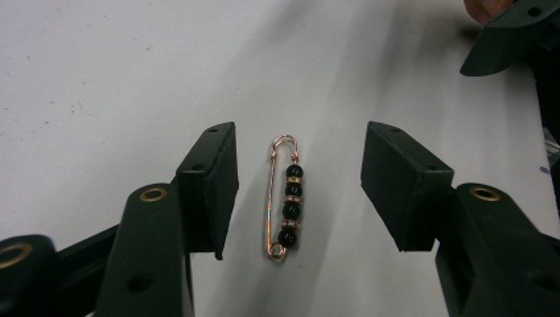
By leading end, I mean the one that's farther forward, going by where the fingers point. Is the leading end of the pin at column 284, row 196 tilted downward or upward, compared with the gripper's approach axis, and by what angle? up by 39°
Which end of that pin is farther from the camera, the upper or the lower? upper
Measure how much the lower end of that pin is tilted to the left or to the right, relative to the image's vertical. left by 3°
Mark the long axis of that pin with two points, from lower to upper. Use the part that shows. column 280, row 259 and column 287, row 135
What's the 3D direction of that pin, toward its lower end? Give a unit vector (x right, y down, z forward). x=-0.05, y=0.83, z=-0.55
